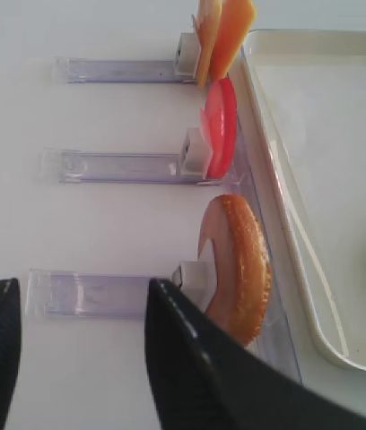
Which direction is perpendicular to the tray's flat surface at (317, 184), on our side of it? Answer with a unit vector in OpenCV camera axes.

x=0.16, y=-0.53, z=-0.83

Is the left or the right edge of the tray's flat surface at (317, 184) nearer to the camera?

Left.

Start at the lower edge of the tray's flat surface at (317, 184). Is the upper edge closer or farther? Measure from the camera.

Farther.

